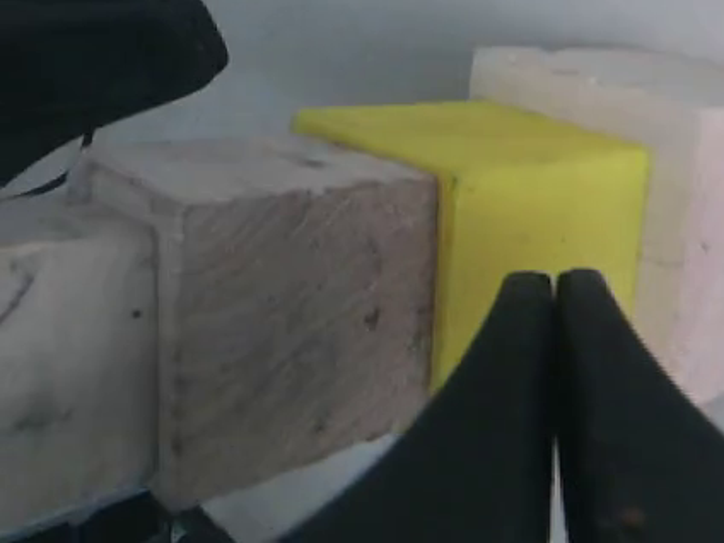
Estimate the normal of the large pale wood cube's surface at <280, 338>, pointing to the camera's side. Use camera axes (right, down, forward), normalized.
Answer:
(0.55, 0.29, -0.78)
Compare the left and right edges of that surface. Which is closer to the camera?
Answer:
Left
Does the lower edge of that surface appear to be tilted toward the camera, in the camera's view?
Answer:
No
